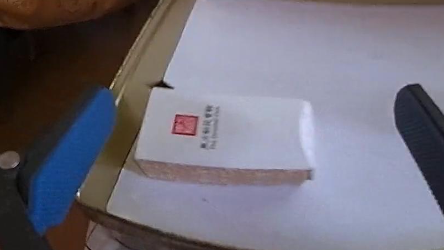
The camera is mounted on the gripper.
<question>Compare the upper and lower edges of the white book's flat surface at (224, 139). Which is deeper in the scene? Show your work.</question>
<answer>Normal (right, down, forward): [-0.02, -0.52, -0.85]
Result: the upper edge</answer>
